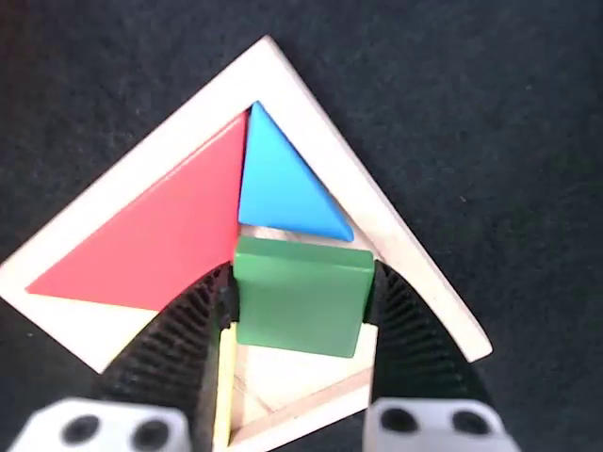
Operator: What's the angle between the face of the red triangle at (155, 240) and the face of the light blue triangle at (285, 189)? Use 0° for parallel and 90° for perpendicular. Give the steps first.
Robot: Normal (right, down, forward): x=0.00, y=0.50, z=-0.87
Other normal: x=-0.05, y=0.48, z=-0.88
Result: 3 degrees
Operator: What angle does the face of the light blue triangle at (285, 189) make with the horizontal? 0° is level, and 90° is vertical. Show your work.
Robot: Normal (right, down, forward): x=-0.05, y=0.48, z=-0.88
Up: x=-0.03, y=0.48, z=-0.87
Result: 1 degree
